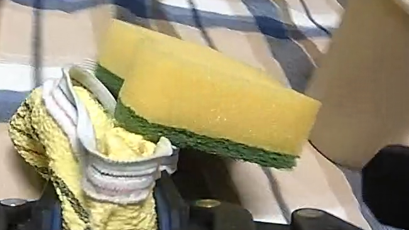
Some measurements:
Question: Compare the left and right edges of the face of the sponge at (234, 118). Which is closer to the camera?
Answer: Left.

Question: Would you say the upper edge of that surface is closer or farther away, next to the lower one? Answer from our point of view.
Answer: Closer.

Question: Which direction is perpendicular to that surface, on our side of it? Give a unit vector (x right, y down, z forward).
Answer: x=0.49, y=0.35, z=-0.80

